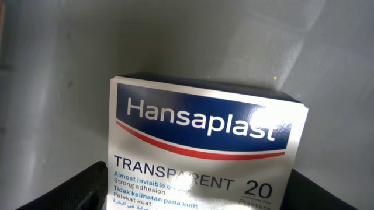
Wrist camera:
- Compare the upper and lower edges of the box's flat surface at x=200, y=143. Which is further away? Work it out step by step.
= Normal (right, down, forward): x=-0.13, y=0.21, z=-0.97
Result: lower
